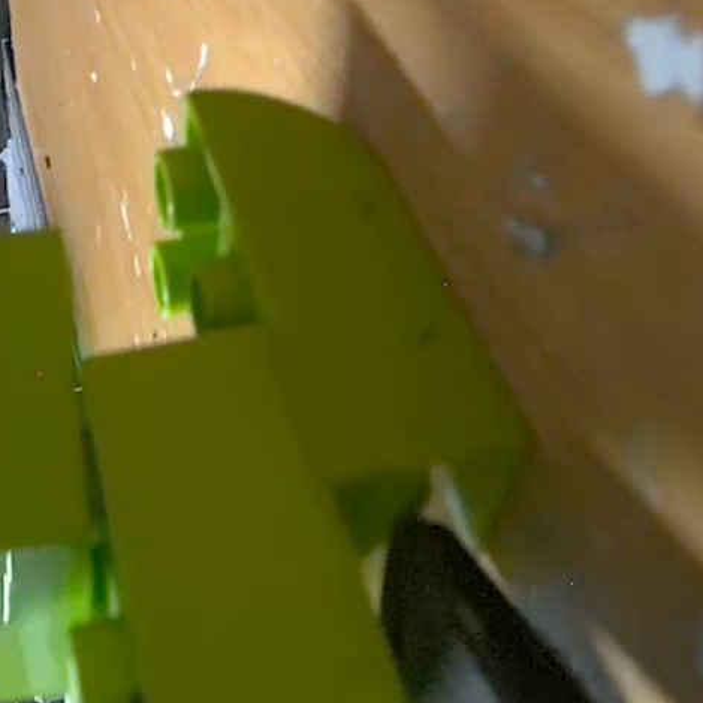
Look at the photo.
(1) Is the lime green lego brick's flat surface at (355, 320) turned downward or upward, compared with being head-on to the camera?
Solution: up
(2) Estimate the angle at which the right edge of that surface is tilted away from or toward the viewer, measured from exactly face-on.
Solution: away by 6°
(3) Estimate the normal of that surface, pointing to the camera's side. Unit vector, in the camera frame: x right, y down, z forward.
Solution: x=0.08, y=-0.54, z=-0.84
